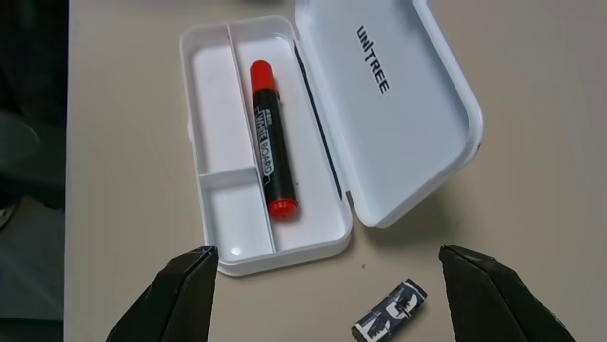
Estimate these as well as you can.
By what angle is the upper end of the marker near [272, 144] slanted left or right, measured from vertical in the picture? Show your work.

Ends: upper [259, 61]; lower [284, 220]
Result: Left by 9°

